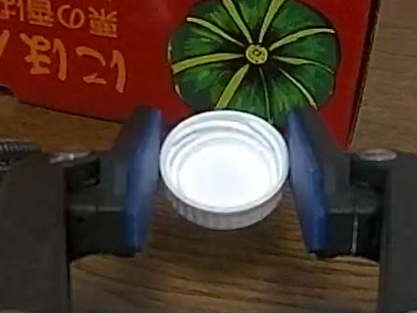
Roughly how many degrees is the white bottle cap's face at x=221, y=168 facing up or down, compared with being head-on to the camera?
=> 33 deg up
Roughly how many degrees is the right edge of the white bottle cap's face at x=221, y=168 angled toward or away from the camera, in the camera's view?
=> 3 deg away from the camera
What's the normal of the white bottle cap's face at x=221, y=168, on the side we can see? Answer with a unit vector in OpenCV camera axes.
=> [0.04, -0.56, -0.83]
